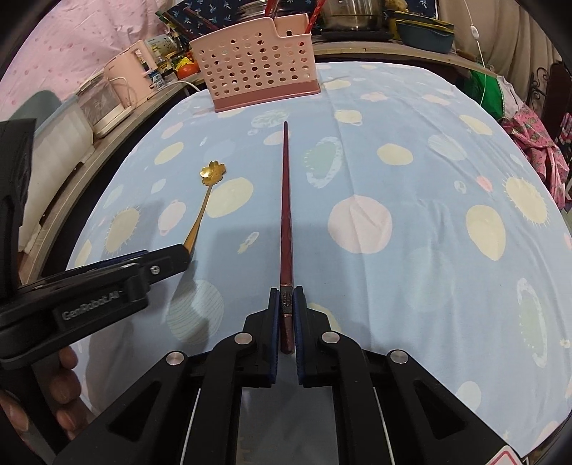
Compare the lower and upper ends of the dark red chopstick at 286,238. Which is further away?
the upper end
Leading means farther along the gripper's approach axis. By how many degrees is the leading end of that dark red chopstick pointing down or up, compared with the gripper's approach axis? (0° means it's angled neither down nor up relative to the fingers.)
40° up
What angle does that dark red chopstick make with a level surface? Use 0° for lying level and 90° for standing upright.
2°
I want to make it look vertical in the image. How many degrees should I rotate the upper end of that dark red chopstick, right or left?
0°
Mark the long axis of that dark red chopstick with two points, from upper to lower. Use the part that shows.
285,122 and 287,354
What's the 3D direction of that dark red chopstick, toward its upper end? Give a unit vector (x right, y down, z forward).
(0.00, -0.80, 0.60)
